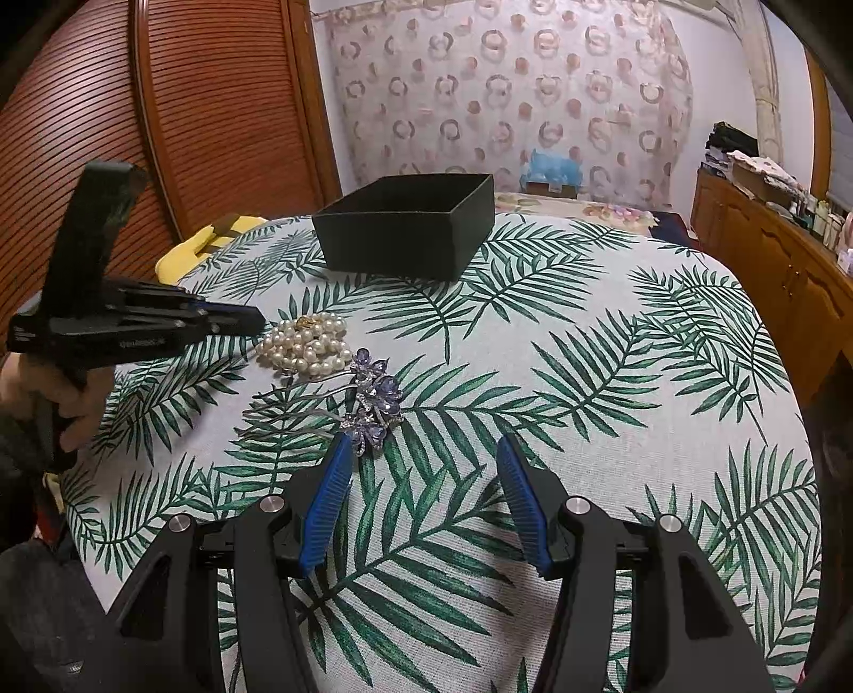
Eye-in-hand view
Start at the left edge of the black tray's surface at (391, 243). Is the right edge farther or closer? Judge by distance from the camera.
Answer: Closer.
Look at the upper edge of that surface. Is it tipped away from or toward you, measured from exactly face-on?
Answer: Toward.
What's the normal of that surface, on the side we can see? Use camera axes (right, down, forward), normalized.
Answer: (-0.39, 0.67, -0.63)
